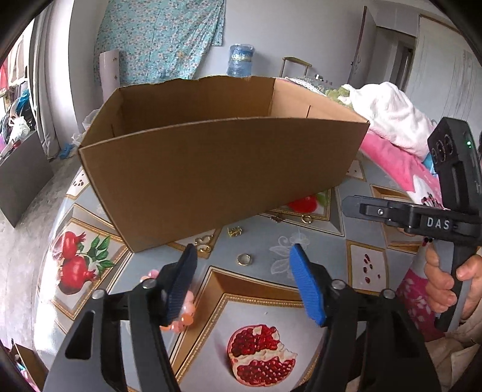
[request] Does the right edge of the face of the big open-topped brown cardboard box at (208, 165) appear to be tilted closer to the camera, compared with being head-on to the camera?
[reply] no
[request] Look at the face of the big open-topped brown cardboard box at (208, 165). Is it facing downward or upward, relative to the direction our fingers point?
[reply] down
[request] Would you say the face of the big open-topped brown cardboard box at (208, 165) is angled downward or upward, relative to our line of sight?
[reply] down
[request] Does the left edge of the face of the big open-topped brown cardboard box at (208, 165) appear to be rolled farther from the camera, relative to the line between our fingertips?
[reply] no
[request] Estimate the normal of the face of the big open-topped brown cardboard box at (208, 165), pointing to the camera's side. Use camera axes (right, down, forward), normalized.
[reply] (0.44, 0.69, -0.57)
